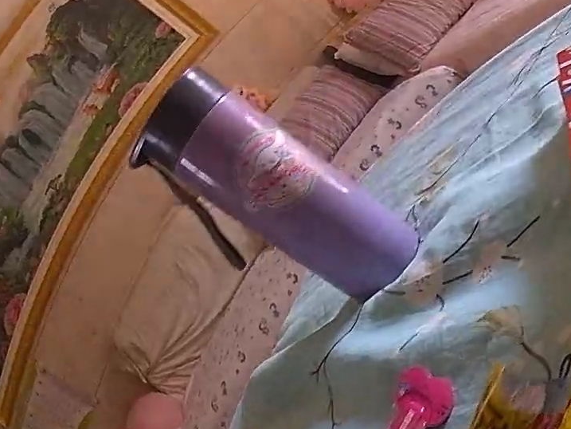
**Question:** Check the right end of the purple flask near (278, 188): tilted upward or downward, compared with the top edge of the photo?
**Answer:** downward

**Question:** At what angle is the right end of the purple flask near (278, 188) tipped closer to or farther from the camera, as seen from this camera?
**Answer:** farther from the camera by 2°

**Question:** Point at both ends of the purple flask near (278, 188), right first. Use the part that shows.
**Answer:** (399, 277) and (161, 99)

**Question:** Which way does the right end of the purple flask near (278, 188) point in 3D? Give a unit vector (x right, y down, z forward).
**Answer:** [0.81, 0.58, 0.08]

